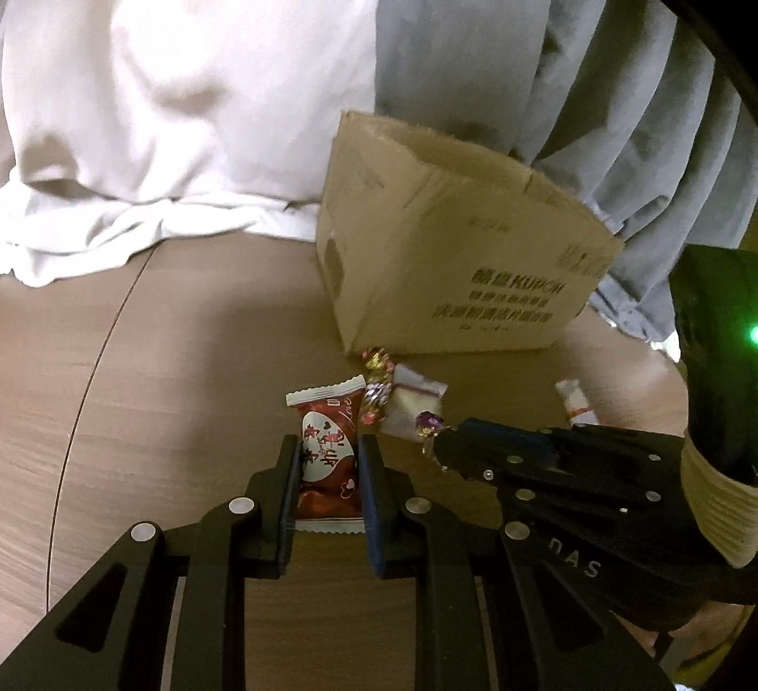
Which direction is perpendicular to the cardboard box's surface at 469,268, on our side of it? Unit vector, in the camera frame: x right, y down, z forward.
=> (0.26, 0.78, -0.57)
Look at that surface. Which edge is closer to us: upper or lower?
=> upper
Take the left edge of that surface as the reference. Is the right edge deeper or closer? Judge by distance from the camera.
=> deeper
